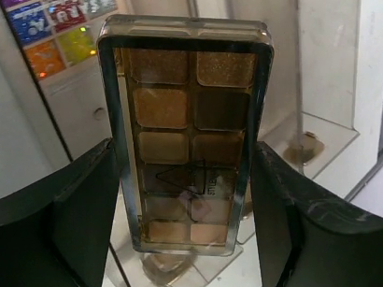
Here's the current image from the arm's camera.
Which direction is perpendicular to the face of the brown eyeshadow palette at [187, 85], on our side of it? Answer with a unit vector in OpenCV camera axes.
[-0.04, 0.76, -0.64]
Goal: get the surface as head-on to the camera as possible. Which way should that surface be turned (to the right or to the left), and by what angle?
turn it to the right by 4°
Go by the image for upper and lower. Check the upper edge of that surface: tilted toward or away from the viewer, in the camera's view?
toward the viewer
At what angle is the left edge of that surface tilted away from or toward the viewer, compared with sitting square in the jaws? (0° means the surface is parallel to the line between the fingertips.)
away from the viewer by 1°
